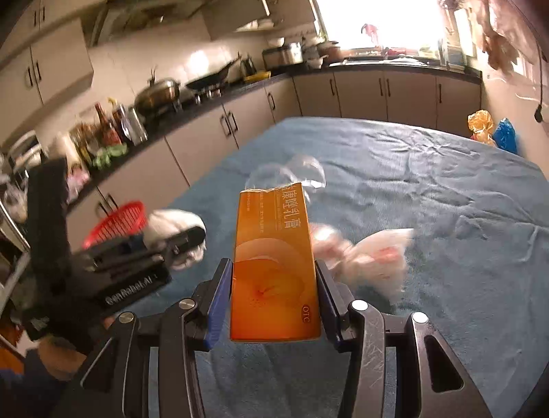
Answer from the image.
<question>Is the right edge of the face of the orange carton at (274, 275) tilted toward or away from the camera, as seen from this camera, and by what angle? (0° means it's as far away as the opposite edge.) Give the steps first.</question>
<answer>Normal (right, down, forward): (-0.13, -0.60, -0.79)
Result: 8 degrees toward.</answer>
